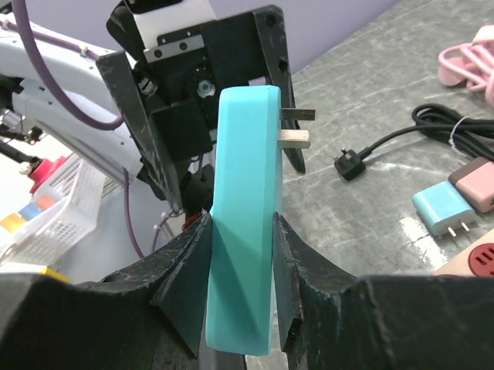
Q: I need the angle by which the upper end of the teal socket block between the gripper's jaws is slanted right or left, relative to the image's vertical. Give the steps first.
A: Ends: upper (x=251, y=84); lower (x=238, y=355)
Result: 3° right
